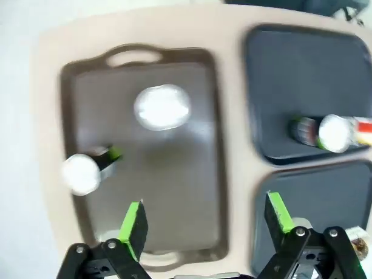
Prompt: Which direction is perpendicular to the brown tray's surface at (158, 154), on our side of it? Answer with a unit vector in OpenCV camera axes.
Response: x=0.02, y=0.12, z=-0.99

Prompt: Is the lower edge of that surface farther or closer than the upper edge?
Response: farther

